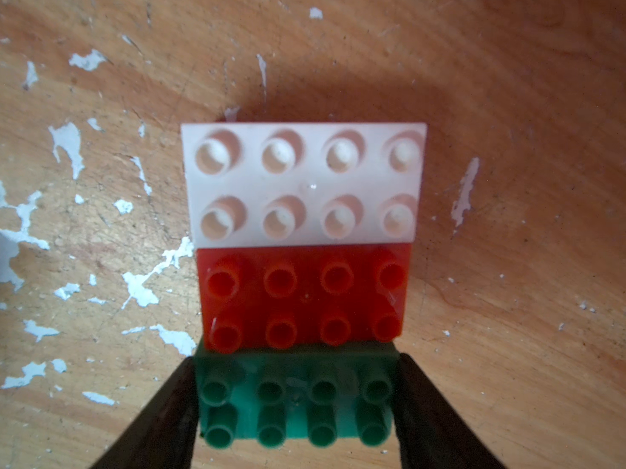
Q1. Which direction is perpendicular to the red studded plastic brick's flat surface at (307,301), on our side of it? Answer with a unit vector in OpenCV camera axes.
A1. (0.11, 0.32, -0.94)

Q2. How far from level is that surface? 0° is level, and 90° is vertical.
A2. 1 degree

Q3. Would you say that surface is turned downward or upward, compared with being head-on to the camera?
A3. downward

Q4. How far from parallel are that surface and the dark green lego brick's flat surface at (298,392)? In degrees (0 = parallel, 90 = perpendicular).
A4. 3 degrees

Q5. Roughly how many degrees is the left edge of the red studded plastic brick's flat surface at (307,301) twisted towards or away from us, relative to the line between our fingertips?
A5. towards us by 4 degrees

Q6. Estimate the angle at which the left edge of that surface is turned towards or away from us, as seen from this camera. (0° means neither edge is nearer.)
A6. towards us by 6 degrees

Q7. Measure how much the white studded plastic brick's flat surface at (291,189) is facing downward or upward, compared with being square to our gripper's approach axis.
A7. upward by 14 degrees

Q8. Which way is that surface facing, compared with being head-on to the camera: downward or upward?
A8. downward

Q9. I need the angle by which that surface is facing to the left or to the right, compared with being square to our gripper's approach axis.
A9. to the right by 4 degrees

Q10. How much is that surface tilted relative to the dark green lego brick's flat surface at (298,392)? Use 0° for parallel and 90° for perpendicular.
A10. 2 degrees

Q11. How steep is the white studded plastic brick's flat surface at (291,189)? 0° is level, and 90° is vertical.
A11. 2 degrees

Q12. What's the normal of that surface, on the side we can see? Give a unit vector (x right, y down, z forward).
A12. (0.11, 0.29, -0.95)

